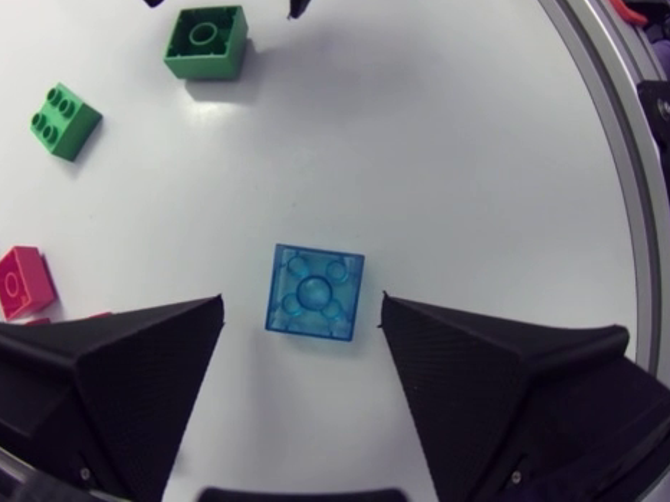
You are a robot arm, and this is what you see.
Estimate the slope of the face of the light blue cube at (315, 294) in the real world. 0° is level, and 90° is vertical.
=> 3°
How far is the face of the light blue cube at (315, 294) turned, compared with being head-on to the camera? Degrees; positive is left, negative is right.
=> 0
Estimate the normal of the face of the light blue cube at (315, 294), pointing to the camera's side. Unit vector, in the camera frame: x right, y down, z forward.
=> x=0.06, y=-0.05, z=-1.00
